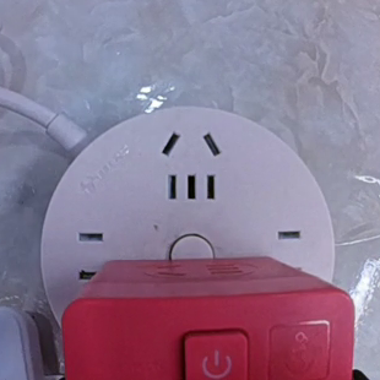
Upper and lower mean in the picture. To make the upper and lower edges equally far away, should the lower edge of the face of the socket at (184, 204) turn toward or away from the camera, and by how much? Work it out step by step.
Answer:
Normal (right, down, forward): [0.08, -0.11, -0.99]
Result: Turn it 5° away from the camera
